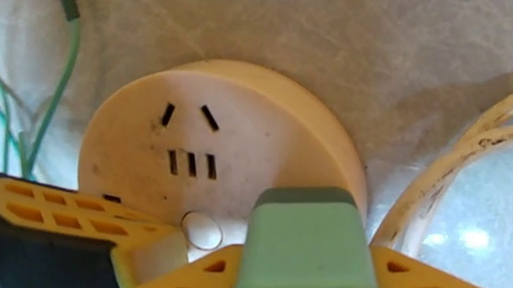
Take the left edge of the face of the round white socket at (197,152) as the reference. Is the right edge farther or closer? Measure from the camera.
Closer.

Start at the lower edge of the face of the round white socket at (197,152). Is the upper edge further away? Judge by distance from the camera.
No.

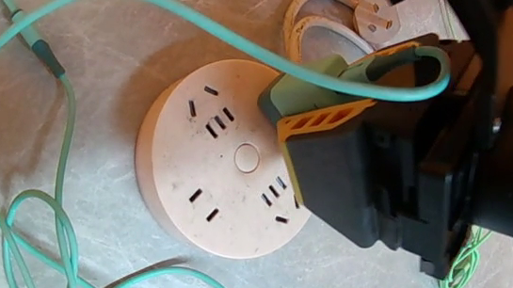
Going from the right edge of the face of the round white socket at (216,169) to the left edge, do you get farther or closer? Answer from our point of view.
Closer.

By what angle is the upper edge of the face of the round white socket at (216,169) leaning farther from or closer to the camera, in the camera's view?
Farther by 1°.

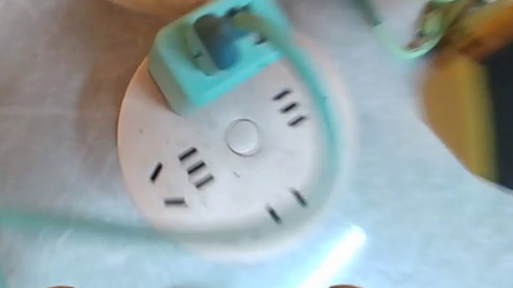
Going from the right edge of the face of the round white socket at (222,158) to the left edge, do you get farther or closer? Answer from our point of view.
Closer.

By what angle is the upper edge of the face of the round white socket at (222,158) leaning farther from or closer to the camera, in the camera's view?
Closer by 2°.

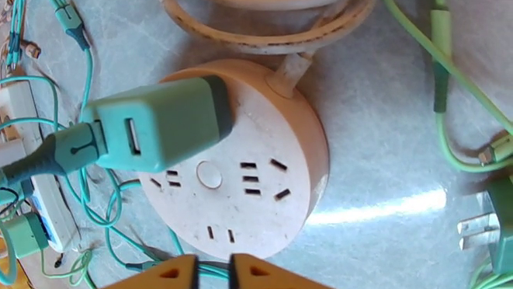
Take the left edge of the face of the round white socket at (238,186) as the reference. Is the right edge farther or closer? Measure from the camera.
Closer.

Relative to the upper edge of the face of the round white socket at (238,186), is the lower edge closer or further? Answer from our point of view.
Further.

